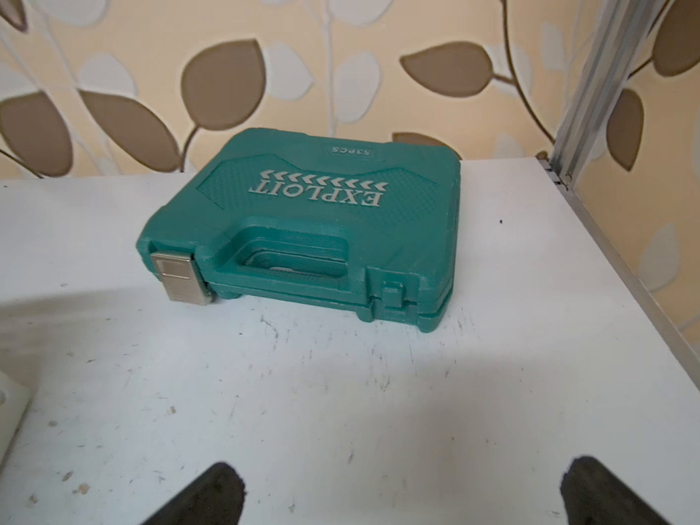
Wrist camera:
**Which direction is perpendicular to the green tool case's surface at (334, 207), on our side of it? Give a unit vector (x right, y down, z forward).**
x=-0.07, y=-0.71, z=-0.70

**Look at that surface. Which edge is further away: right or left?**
The left edge.

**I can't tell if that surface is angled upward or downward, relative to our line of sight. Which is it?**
Upward.

